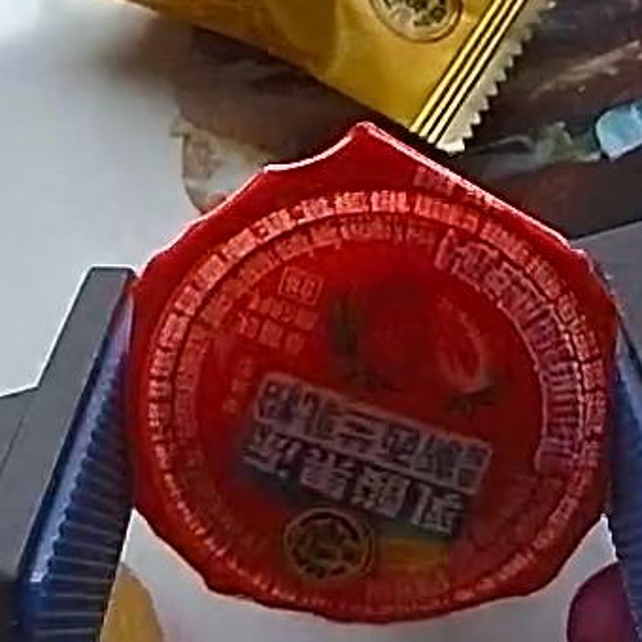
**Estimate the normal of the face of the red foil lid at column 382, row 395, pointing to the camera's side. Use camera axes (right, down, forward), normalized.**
[-0.08, 0.08, -0.99]

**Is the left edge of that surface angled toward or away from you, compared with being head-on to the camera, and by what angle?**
2 degrees away

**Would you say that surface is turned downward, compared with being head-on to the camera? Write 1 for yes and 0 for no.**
1

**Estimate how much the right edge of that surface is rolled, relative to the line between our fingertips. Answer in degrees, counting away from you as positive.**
-3

